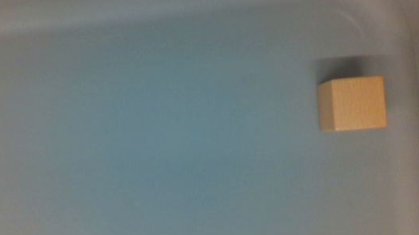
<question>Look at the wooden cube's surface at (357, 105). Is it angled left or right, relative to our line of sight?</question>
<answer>Right</answer>
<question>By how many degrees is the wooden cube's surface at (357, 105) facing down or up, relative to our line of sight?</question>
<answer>4 deg up</answer>
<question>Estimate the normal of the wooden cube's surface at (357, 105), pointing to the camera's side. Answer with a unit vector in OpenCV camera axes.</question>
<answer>x=0.08, y=-0.04, z=-1.00</answer>
